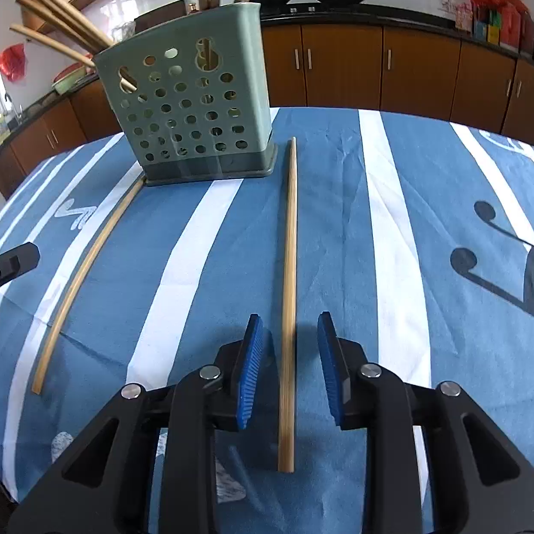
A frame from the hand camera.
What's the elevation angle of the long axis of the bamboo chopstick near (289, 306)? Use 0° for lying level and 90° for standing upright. 0°.
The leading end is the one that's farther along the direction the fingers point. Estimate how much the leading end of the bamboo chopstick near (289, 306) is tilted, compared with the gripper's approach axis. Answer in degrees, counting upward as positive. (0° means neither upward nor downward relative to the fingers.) 37
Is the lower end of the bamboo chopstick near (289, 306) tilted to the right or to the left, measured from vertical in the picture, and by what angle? To the left by 1°.
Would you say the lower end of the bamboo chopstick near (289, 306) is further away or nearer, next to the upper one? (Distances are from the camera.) Nearer.
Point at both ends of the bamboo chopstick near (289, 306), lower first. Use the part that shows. (285, 472) and (293, 137)
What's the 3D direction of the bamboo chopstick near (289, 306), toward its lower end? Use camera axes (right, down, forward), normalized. (-0.07, 0.82, -0.57)
